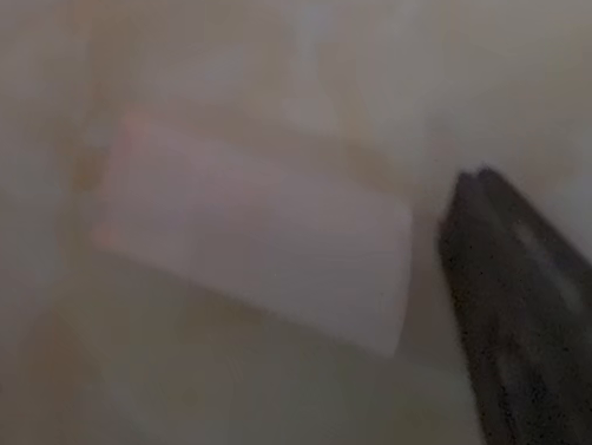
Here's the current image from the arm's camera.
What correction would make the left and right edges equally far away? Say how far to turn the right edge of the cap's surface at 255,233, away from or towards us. turn it away from us by 5°
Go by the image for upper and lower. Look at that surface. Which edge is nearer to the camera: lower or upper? the upper edge
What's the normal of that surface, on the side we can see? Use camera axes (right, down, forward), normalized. x=-0.04, y=0.21, z=-0.98
